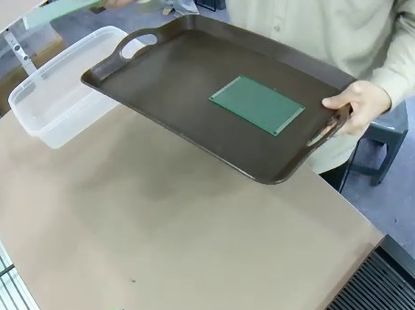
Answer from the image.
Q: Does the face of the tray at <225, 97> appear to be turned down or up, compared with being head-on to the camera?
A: up
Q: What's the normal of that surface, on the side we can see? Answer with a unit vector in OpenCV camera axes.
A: [-0.03, -0.65, -0.76]
